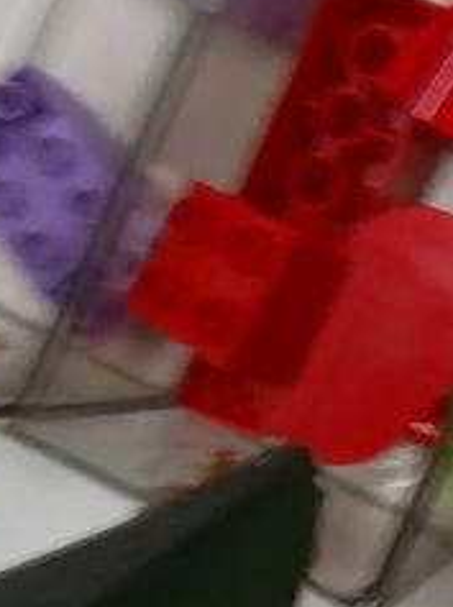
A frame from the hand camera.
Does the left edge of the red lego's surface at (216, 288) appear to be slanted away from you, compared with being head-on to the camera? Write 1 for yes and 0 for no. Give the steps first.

Normal (right, down, forward): x=-0.57, y=-0.17, z=-0.80
Result: 1

